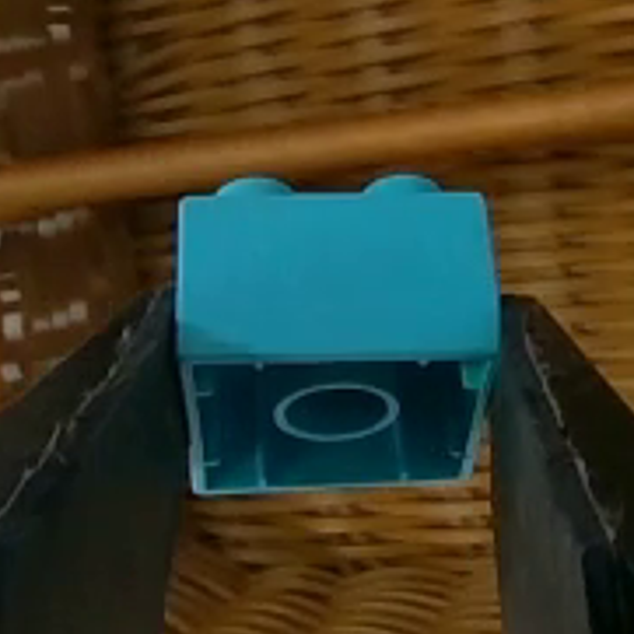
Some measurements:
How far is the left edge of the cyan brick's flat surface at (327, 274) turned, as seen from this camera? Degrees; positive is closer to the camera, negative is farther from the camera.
2
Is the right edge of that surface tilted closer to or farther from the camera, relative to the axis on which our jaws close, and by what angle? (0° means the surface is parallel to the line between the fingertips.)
Farther from the camera by 5°.
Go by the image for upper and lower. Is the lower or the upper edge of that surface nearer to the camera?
The lower edge.
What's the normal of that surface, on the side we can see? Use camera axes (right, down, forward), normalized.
x=0.03, y=-0.49, z=-0.87
